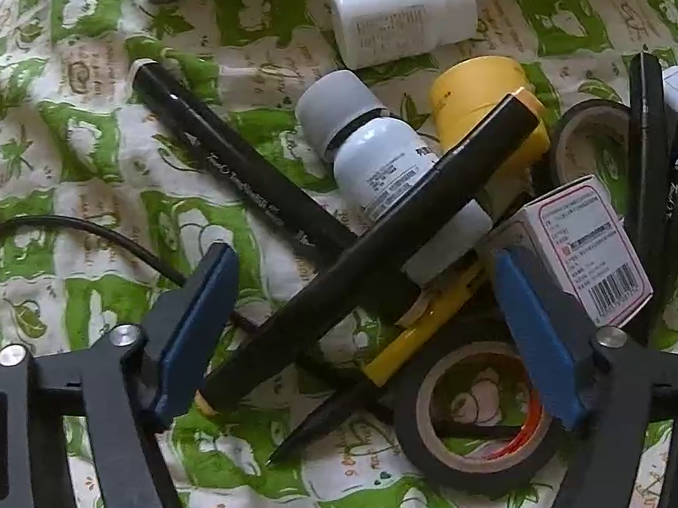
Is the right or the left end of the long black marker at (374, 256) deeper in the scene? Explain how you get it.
Ends: right (533, 97); left (203, 400)
Axis, left to right (right, down, forward): x=0.72, y=-0.67, z=-0.19
Result: The left end
